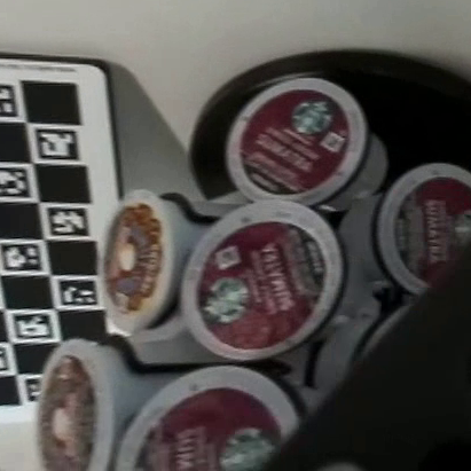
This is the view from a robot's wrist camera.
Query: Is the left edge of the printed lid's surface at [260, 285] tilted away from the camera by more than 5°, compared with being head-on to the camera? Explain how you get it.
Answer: Normal (right, down, forward): (-0.32, -0.20, -0.93)
Result: yes
